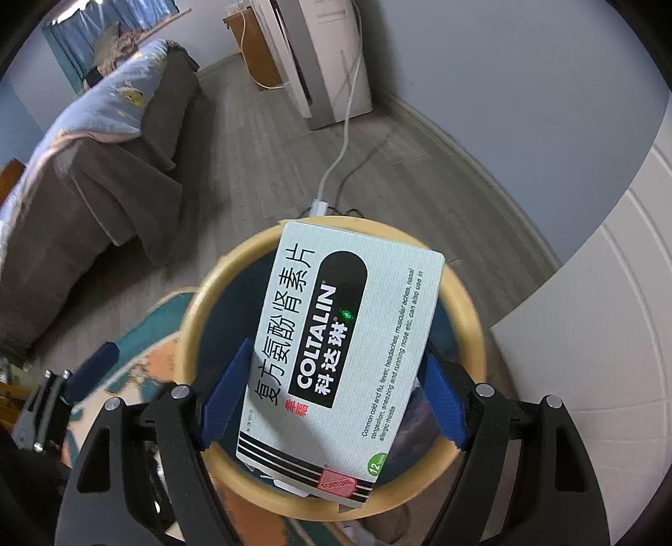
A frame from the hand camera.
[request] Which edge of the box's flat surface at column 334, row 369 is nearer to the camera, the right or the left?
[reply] the right edge
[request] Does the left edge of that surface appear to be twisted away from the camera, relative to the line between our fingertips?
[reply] yes
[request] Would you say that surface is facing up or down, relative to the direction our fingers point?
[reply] up
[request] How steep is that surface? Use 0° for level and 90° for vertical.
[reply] 18 degrees
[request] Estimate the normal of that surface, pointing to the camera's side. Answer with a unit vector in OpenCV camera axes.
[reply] (-0.21, -0.15, -0.97)
